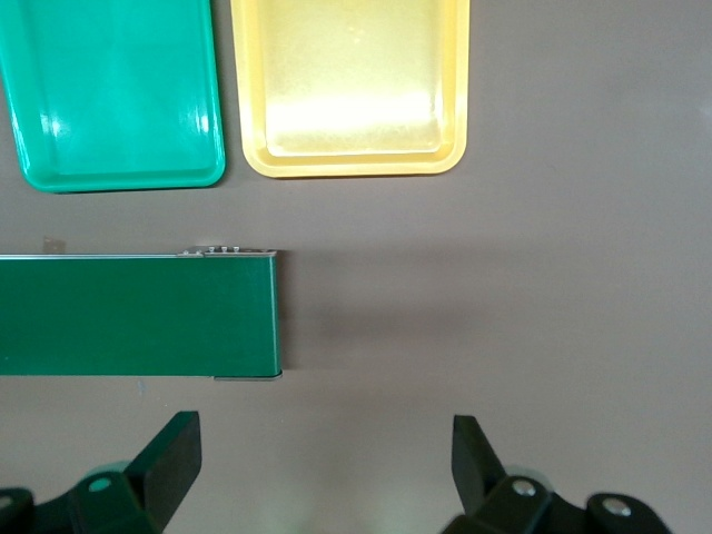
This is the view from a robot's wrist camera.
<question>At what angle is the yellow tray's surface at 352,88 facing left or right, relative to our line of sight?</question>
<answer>2 degrees left</answer>
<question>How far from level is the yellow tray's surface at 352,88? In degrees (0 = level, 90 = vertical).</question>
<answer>1 degree</answer>
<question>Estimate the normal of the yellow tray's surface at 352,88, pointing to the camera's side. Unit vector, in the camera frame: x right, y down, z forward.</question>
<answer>[-0.03, 0.22, -0.97]</answer>
